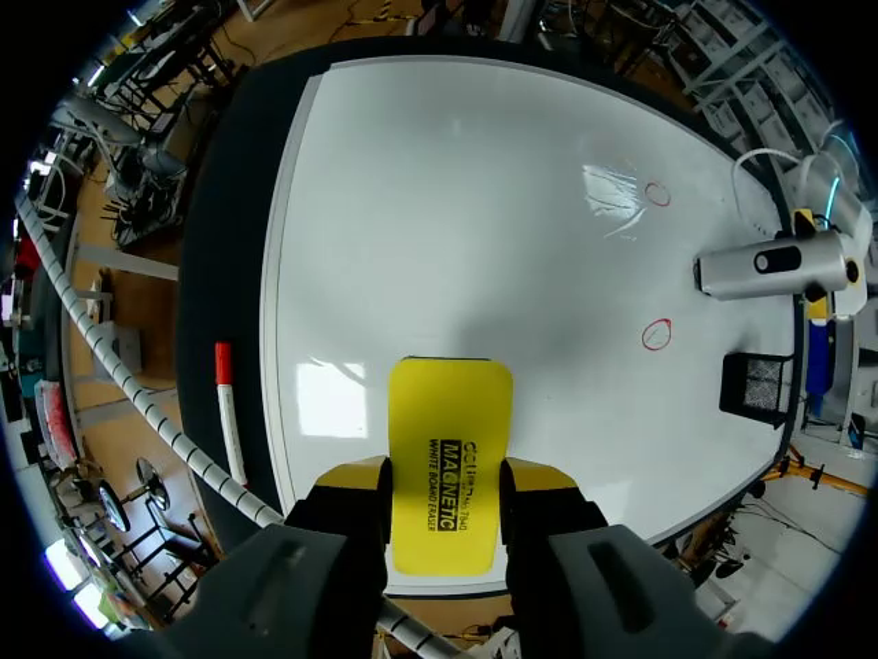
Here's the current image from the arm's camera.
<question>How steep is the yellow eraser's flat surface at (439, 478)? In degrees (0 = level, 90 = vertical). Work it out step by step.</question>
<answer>Normal (right, down, forward): [-0.04, -0.07, -1.00]
Up: [0.03, -0.02, -1.00]
Result: 5°</answer>
